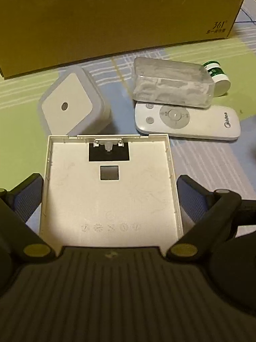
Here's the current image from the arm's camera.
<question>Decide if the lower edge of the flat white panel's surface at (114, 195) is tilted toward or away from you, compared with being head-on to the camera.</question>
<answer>toward</answer>
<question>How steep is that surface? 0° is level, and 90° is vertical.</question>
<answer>5°</answer>
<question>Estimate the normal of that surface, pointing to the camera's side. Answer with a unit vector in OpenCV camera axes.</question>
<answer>[0.04, -0.41, -0.91]</answer>
